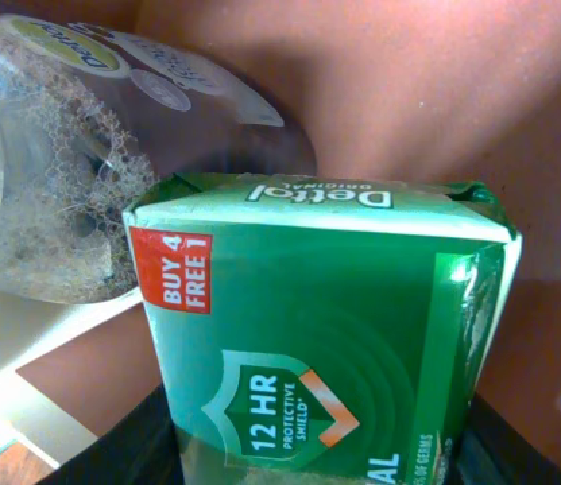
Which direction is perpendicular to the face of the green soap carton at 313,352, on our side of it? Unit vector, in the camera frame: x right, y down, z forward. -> x=-0.17, y=0.35, z=-0.92
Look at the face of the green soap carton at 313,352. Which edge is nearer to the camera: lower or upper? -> The upper edge.
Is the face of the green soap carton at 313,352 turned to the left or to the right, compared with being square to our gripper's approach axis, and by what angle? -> 5 degrees to the left.
